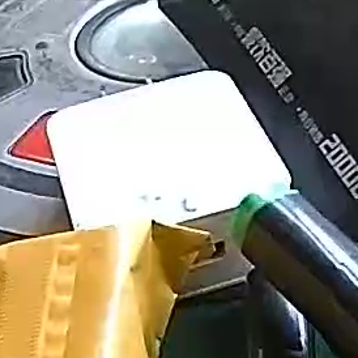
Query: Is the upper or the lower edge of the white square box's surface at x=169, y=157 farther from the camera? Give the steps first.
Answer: Normal (right, down, forward): x=-0.11, y=-0.75, z=-0.65
Result: upper
